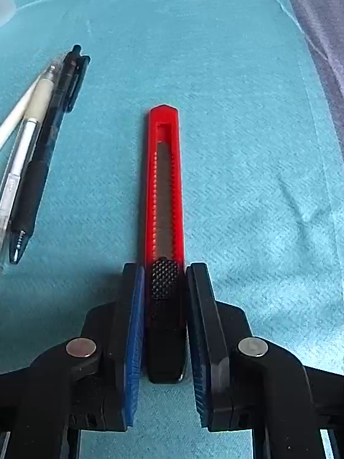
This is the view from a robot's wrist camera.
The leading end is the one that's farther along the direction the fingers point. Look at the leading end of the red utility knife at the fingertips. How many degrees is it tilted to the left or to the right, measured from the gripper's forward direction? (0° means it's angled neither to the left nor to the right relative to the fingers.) Left by 1 degree.
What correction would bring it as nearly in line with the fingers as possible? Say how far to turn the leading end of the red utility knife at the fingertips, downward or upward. Turn it down by 37 degrees.
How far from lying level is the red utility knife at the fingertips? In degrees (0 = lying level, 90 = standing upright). 1 degree.
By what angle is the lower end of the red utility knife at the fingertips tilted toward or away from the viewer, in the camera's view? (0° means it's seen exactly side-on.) Toward by 33 degrees.
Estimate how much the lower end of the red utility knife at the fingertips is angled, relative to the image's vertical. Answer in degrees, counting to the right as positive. 1
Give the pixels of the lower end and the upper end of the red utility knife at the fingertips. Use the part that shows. (166, 382) and (161, 105)
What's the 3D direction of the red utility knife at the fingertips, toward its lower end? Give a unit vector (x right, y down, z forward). [0.03, 0.86, -0.51]
